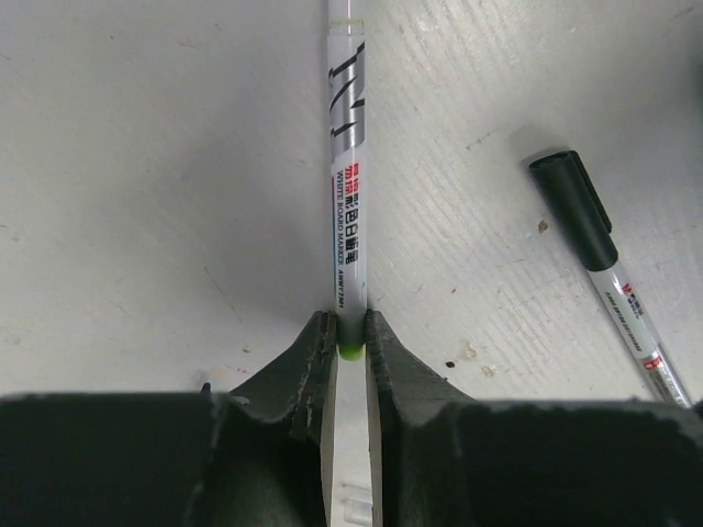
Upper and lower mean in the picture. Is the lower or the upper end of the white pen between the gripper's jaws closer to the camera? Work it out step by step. Ends: lower (349, 359); upper (348, 0)
Axis, upper to lower (right, down, forward): (0.00, 0.91, 0.40)
Result: The upper end
